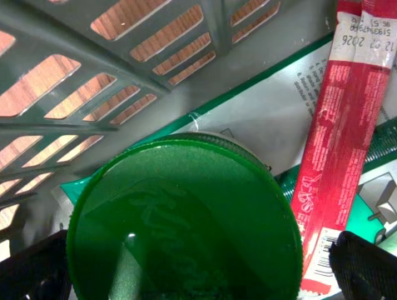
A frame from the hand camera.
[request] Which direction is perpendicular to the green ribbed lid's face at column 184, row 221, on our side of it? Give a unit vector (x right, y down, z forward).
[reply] [-0.10, 0.13, -0.99]
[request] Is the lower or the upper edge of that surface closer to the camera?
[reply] The upper edge.
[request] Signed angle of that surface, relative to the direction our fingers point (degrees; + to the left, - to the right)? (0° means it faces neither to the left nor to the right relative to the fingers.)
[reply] 5
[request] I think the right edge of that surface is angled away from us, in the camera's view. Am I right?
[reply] No.
